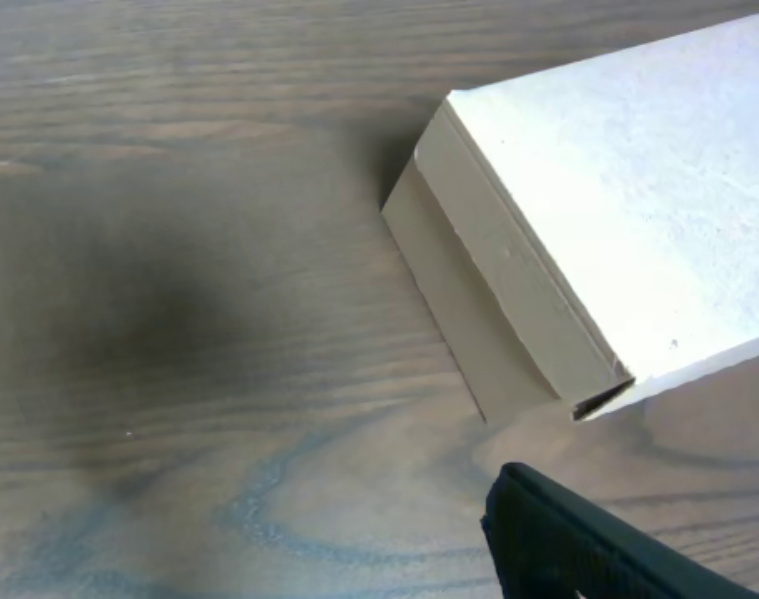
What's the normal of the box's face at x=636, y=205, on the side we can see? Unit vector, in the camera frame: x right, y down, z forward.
[0.27, -0.40, -0.88]
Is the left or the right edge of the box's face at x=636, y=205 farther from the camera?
Right.
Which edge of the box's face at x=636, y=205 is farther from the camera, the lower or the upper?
Upper.
